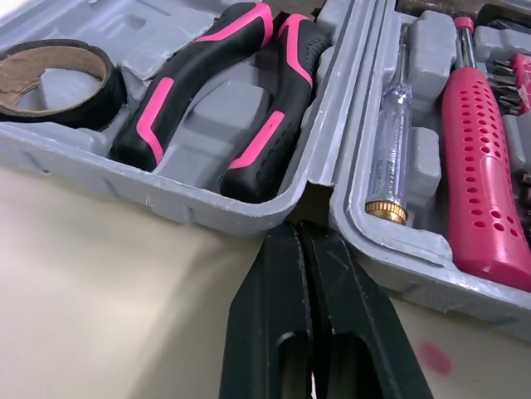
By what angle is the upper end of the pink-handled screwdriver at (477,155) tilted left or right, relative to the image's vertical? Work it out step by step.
Ends: upper (460,16); lower (492,290)
Result: 7° left

